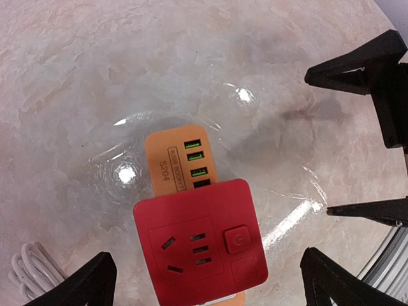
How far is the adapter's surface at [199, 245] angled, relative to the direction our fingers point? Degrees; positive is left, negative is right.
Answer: -11
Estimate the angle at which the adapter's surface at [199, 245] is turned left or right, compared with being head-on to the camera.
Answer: 7 deg right
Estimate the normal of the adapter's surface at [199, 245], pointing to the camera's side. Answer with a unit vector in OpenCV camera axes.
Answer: [0.14, -0.20, -0.97]
